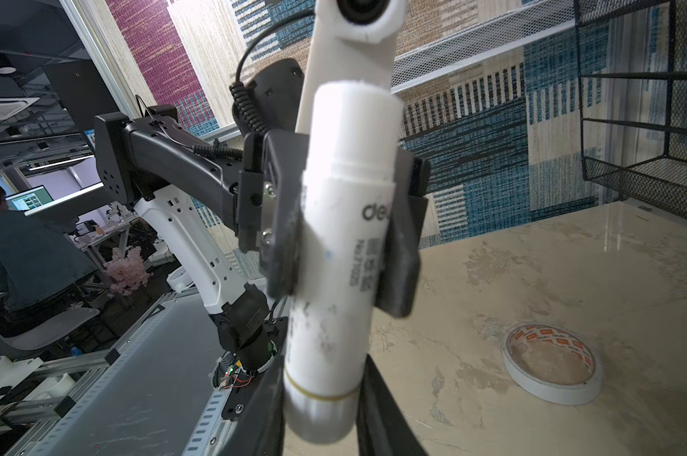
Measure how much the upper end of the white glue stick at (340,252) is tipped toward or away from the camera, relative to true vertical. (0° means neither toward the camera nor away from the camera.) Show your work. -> Ends: upper (362,82); lower (315,442)
Axis, lower to upper (right, down, forward): x=0.14, y=-0.97, z=-0.20
Up: x=-0.30, y=-0.87, z=-0.39
Result: Away by 7°
